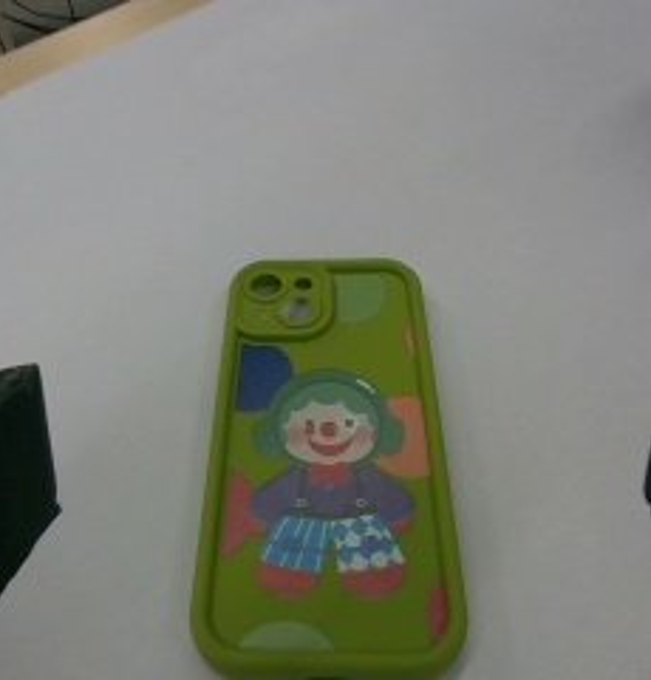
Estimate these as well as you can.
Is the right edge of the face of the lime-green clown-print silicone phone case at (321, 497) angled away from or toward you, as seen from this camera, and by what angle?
0°
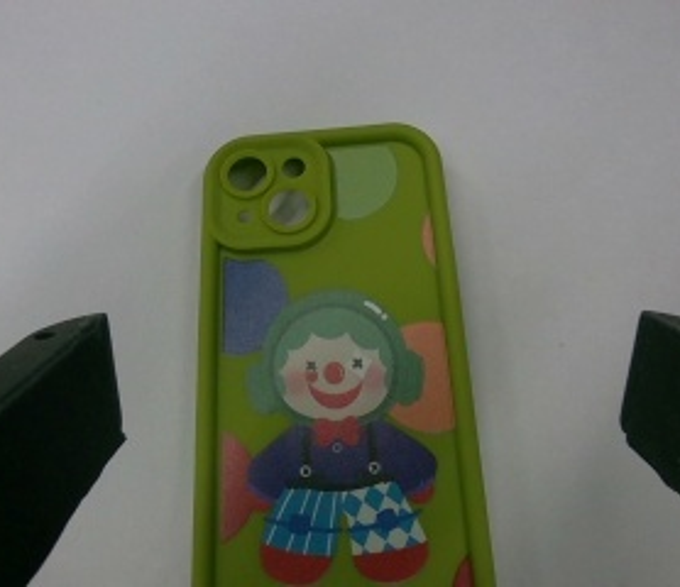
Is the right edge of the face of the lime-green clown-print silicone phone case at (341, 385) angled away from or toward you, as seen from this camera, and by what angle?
3° toward me
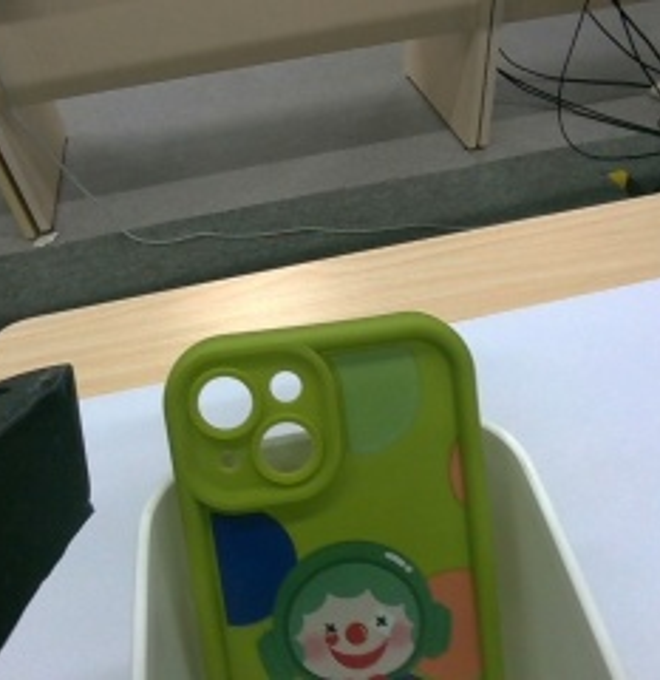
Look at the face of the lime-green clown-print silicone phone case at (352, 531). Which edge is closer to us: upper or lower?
the upper edge
